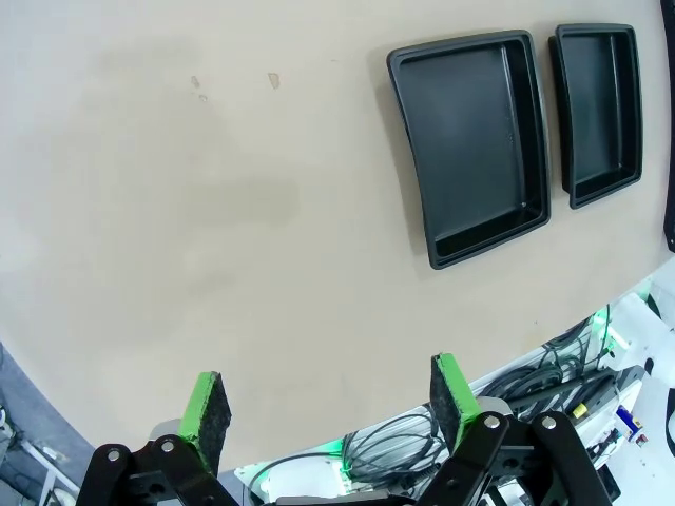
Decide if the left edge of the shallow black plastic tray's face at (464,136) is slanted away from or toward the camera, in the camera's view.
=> toward
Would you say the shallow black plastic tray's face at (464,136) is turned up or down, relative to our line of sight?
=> down
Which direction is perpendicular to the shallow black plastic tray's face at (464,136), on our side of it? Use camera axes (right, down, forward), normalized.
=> [0.23, 0.42, -0.88]
